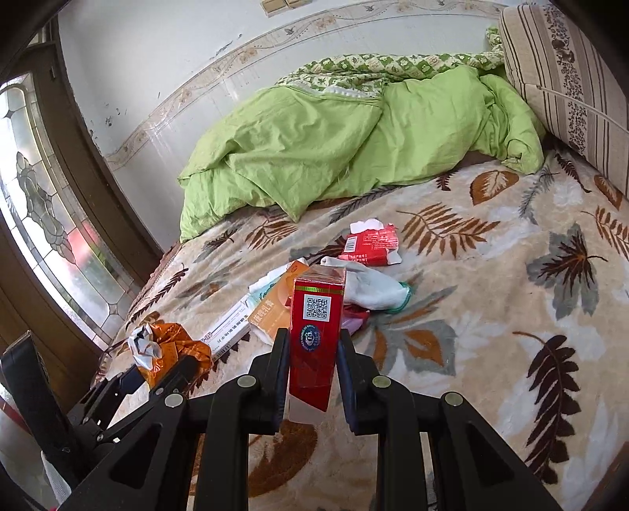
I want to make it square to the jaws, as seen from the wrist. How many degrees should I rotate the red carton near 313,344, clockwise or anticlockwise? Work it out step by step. Ends: upper 319,265; lower 307,422
Axis, lower to upper (right, down, forward): (0.07, -1.00, -0.05)
Fingers: (-0.02, -0.19, 0.98)
Result: Turn it anticlockwise by 3 degrees.
